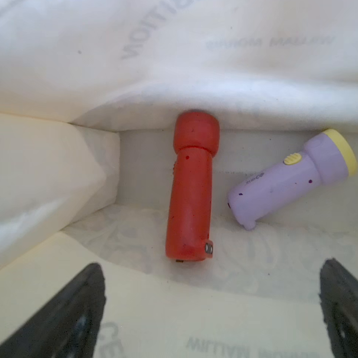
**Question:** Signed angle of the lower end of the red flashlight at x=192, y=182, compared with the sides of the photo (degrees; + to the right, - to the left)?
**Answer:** -5

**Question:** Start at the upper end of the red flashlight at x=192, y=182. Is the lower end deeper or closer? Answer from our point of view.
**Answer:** closer

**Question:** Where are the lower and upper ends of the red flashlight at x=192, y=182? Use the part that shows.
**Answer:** x=185, y=262 and x=198, y=111

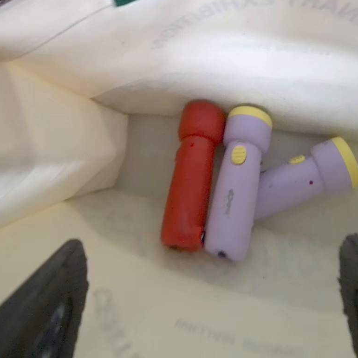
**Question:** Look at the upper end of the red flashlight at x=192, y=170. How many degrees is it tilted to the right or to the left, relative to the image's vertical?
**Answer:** 9° right

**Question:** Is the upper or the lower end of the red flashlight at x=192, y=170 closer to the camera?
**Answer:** lower

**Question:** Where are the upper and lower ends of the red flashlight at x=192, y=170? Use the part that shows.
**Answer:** x=203, y=100 and x=180, y=249

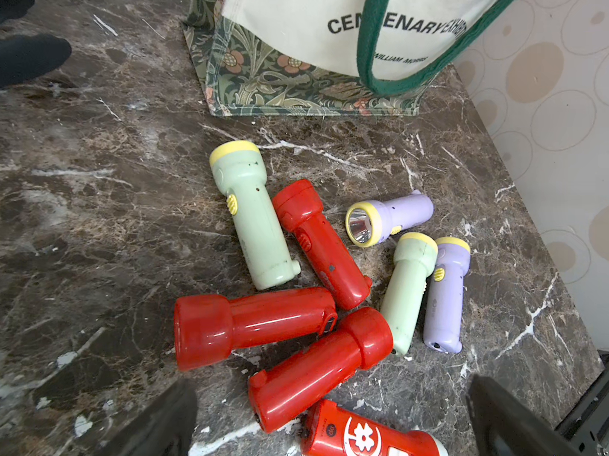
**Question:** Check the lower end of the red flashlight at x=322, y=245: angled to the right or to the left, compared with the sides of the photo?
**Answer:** right

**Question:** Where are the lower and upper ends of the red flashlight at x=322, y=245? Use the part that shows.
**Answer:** x=359, y=304 and x=286, y=187

